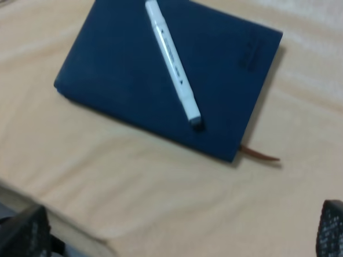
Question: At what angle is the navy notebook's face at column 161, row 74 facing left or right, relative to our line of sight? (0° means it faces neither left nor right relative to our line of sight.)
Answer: 5° left.

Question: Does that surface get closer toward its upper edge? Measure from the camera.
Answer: No.

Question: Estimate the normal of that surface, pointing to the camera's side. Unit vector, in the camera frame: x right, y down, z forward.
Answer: [-0.05, -0.20, -0.98]

